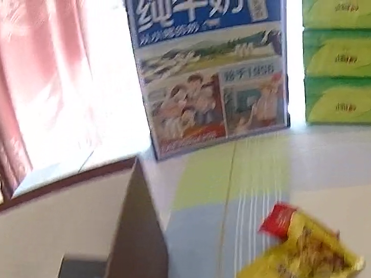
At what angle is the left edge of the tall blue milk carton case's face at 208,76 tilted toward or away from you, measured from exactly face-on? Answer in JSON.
{"direction": "toward", "degrees": 10}

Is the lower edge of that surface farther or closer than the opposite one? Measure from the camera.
farther

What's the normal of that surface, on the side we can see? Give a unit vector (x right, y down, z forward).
[0.14, 0.34, -0.93]

